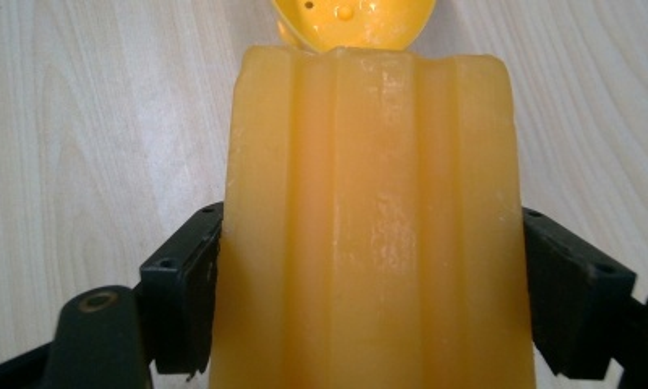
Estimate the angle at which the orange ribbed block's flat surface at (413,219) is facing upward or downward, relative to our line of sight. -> 6° upward.
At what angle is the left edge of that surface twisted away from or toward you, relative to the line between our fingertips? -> 0°.
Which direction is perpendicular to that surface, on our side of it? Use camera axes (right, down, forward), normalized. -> (-0.01, -0.16, -0.99)
